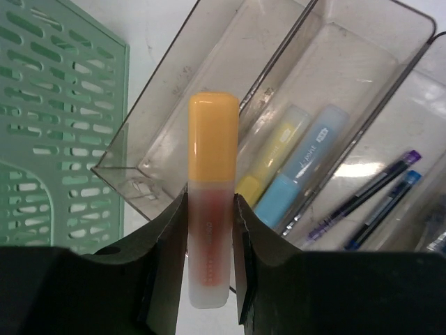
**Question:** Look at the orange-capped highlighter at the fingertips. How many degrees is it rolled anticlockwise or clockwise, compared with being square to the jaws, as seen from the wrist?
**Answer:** 3 degrees clockwise

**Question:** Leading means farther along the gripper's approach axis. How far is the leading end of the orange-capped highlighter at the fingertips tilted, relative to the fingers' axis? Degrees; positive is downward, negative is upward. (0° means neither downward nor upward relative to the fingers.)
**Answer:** -52

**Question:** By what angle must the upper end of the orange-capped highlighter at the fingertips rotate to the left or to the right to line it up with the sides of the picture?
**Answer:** turn it 2 degrees left

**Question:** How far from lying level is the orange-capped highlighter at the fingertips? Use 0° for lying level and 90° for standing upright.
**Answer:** 11 degrees

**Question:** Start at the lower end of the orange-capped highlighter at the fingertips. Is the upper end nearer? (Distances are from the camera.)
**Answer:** yes

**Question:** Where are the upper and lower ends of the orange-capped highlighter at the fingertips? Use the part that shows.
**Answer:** (215, 92) and (207, 308)

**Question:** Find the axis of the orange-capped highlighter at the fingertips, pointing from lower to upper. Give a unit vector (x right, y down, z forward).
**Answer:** (0.04, -0.98, -0.20)

